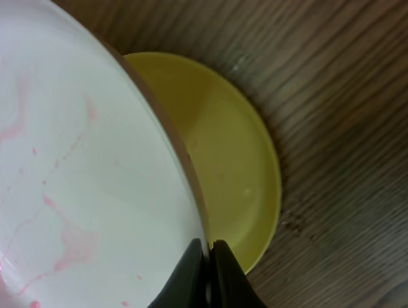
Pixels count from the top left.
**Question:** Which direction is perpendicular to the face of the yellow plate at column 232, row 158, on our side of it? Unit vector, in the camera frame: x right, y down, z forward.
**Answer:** x=-0.29, y=0.21, z=-0.93

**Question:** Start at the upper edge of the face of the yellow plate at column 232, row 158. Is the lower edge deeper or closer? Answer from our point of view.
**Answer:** Deeper.

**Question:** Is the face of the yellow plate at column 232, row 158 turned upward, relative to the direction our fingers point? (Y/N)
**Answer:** Y

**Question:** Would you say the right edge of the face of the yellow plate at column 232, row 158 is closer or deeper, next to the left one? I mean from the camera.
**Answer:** Closer.

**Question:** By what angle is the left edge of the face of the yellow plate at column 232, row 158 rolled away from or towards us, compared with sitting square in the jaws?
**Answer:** Away by 16 deg.

